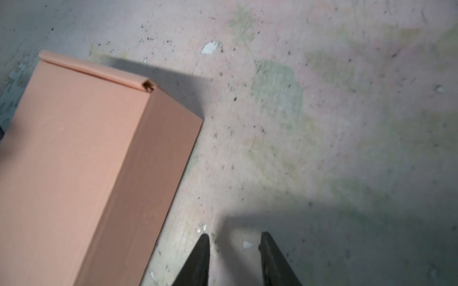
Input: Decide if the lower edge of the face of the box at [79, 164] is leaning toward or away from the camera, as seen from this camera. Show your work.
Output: Normal (right, down, forward): x=-0.24, y=-0.22, z=-0.95
Result: Toward.
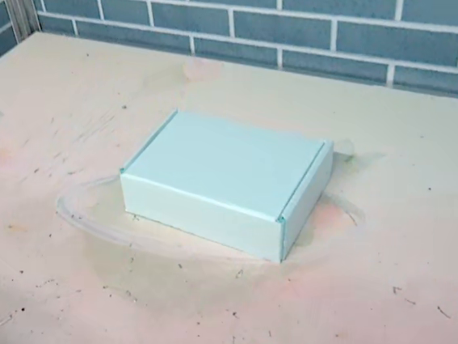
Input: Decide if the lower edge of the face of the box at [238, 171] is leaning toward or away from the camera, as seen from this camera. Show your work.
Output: Normal (right, down, forward): x=-0.05, y=-0.78, z=-0.63
Result: Toward.
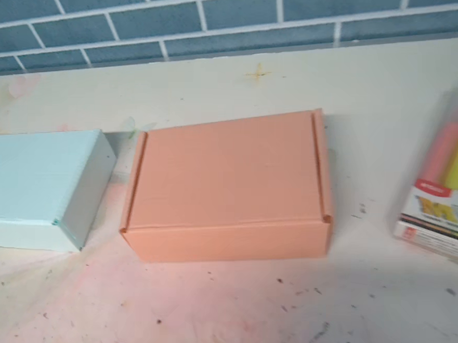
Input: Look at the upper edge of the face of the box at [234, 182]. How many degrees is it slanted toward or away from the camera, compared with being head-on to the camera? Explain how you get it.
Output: Normal (right, down, forward): x=-0.15, y=-0.66, z=-0.74
Result: Away by 40°.
